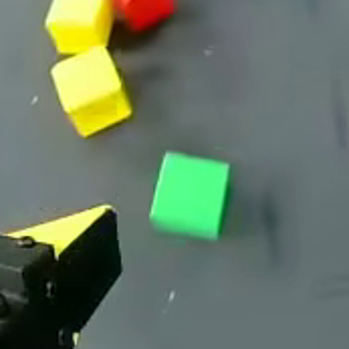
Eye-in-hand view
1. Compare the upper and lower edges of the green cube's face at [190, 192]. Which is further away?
the upper edge
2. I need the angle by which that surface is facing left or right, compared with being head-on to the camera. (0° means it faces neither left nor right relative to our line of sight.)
5° left
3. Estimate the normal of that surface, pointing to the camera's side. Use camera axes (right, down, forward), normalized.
(-0.12, -0.28, -0.95)
